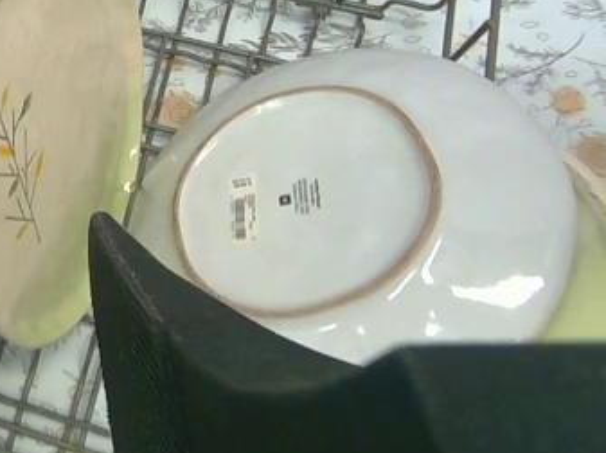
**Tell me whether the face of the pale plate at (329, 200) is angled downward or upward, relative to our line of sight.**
Upward

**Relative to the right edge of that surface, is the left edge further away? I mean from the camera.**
Yep

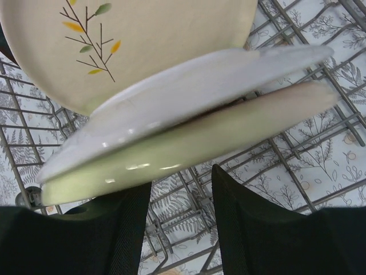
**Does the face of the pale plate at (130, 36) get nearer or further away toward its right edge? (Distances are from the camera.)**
Further away

